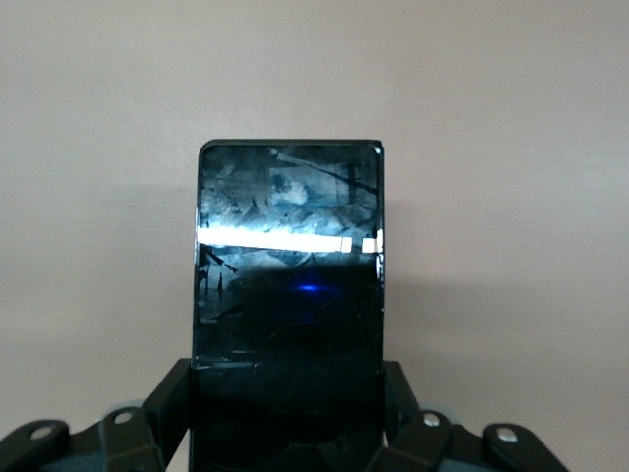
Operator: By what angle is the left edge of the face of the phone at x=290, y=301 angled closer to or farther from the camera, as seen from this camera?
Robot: farther by 5 degrees
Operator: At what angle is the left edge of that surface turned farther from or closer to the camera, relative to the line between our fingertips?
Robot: farther by 1 degree
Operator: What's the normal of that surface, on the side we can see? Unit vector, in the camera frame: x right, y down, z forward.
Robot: [-0.02, -0.07, -1.00]
